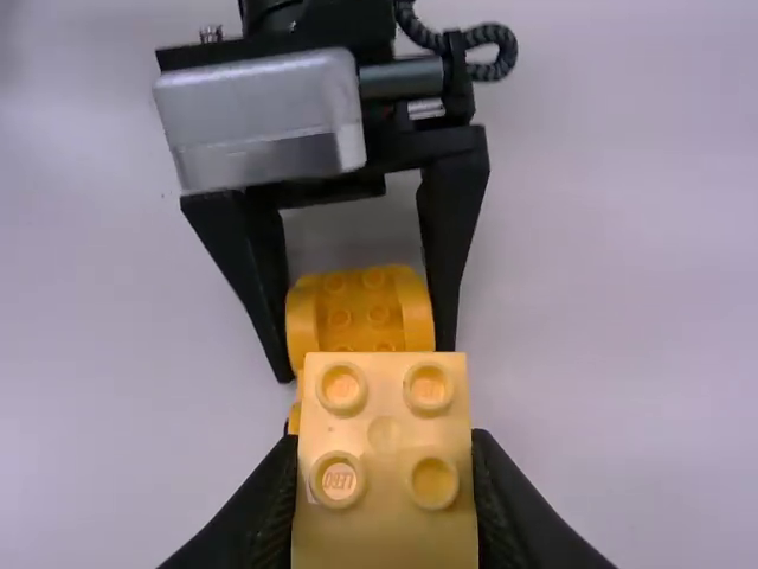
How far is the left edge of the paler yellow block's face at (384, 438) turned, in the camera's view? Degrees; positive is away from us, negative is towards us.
1

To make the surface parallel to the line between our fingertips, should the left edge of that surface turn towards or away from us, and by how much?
Turn it towards us by 1 deg

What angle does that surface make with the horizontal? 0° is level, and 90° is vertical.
3 deg

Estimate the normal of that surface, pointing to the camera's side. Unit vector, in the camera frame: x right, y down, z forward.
(-0.03, -0.41, -0.91)

